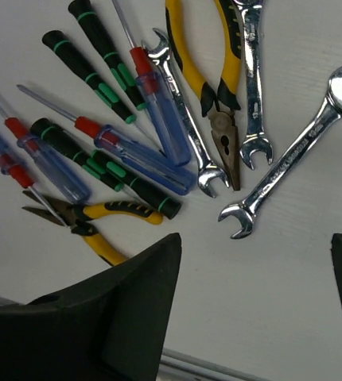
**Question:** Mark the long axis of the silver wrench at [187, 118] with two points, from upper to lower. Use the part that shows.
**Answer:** [150, 30] and [219, 195]

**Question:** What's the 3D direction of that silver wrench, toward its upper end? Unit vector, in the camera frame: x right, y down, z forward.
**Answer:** x=-0.40, y=-0.92, z=-0.07

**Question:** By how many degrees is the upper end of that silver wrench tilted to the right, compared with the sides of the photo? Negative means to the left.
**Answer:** -23

